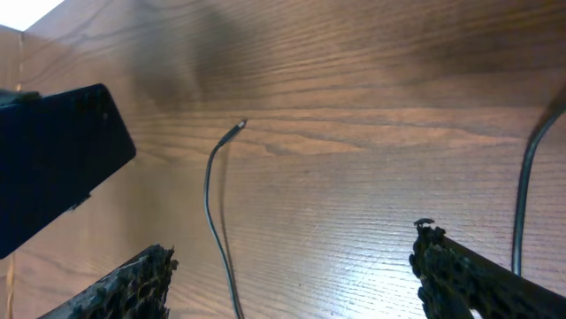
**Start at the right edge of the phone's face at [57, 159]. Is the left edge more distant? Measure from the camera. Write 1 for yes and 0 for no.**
0

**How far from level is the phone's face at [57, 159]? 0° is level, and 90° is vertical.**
67 degrees

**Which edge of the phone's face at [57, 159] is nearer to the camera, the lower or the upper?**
lower

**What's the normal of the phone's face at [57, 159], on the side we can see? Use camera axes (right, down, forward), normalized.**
x=0.97, y=-0.17, z=-0.15

